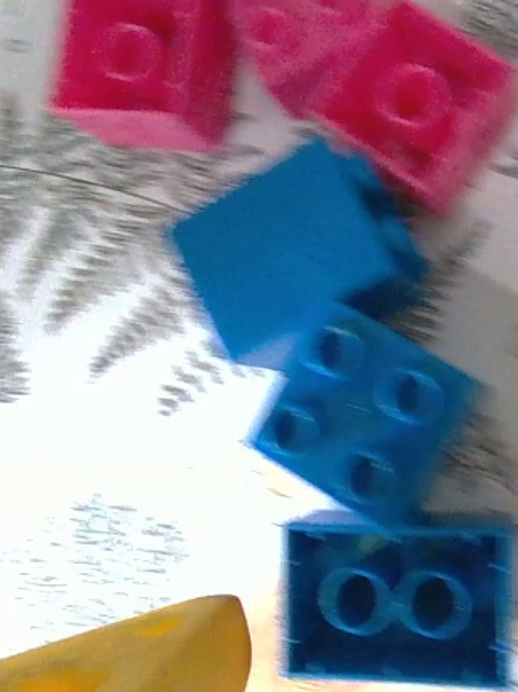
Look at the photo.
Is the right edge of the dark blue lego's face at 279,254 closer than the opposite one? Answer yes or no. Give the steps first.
Normal (right, down, forward): (-0.44, -0.11, -0.89)
Result: Yes
